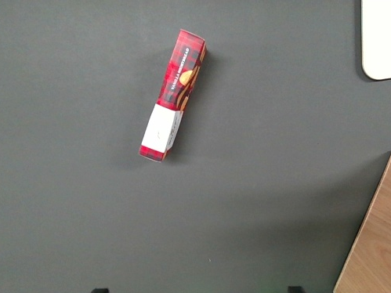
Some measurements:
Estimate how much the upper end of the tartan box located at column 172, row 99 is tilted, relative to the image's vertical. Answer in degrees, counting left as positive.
-19
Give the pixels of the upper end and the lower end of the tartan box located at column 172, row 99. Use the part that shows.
column 195, row 35 and column 151, row 159
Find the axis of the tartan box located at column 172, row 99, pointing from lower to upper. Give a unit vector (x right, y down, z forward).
(0.36, -0.93, -0.12)
